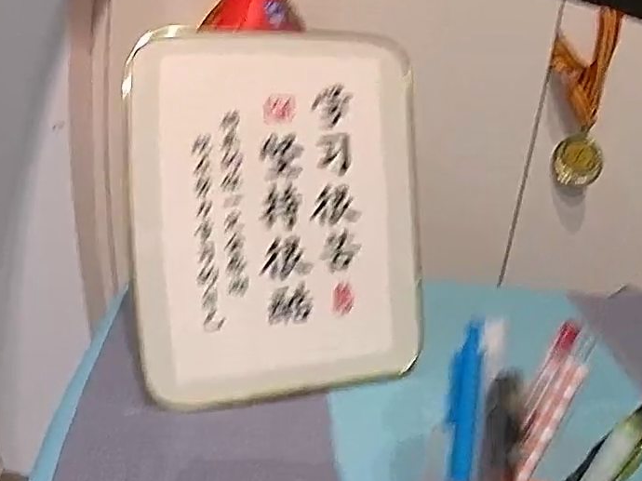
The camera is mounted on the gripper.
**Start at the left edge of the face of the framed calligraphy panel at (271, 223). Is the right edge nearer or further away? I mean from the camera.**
further away

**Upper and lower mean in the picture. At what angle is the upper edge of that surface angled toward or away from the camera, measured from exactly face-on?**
away by 5°

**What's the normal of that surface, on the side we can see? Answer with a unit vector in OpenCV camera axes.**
x=0.31, y=-0.05, z=-0.95

